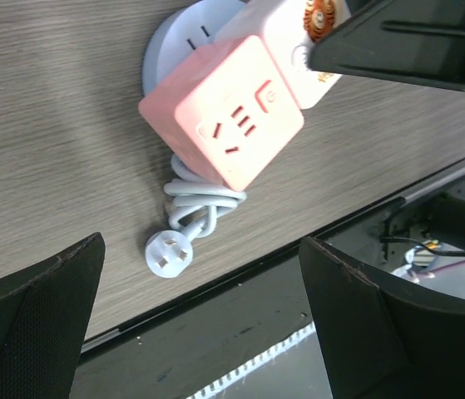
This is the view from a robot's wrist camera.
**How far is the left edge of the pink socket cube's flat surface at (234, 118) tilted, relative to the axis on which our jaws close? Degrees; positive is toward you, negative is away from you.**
26

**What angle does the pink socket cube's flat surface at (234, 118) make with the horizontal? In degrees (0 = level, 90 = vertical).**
2°

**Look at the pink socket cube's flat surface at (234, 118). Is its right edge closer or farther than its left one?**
farther

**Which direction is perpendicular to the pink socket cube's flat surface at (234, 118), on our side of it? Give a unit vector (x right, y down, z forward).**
[0.51, 0.28, -0.81]

